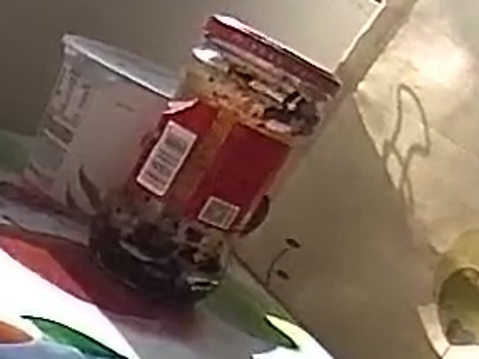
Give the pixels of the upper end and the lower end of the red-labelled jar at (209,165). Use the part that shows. (283,45) and (136,288)
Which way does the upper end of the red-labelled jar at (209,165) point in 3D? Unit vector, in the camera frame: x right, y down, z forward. (0.50, -0.85, -0.14)
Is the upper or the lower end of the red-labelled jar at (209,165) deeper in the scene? lower
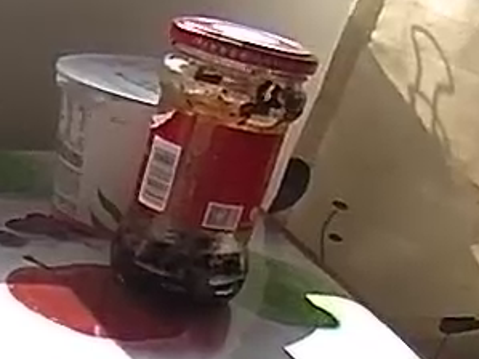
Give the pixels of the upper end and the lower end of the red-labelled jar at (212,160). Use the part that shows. (253,27) and (173,295)
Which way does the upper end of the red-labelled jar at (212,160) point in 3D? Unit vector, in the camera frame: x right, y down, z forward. (0.27, -0.93, -0.25)
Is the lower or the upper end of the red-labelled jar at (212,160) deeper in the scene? lower
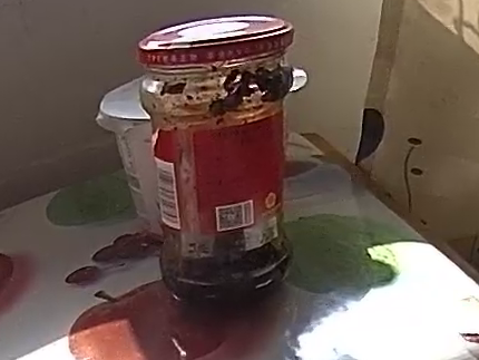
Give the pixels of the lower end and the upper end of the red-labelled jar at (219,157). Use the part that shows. (228,299) and (217,17)
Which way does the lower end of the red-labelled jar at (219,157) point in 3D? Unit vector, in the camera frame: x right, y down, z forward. (0.06, 0.93, 0.37)
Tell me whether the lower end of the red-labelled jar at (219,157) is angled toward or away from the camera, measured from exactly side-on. away
